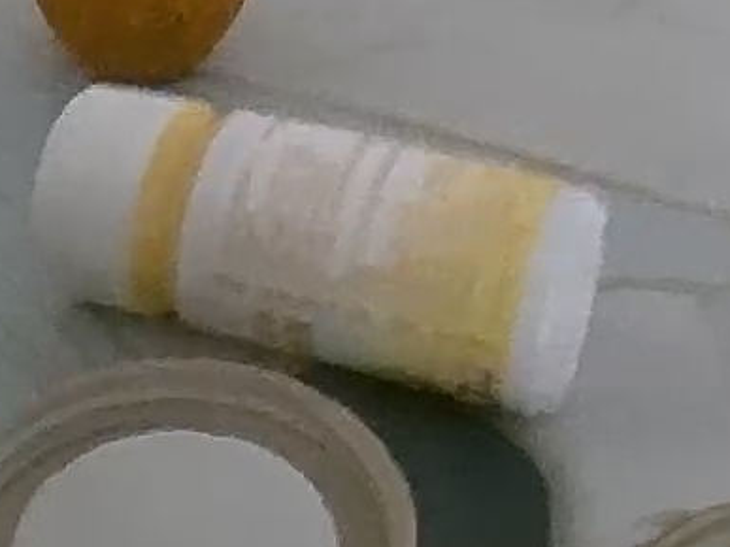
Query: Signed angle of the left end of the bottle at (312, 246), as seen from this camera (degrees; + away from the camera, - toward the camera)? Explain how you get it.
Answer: Ends: left (29, 187); right (593, 315)
Axis, right to left (right, down, forward): (-0.95, -0.22, 0.23)
Result: 17
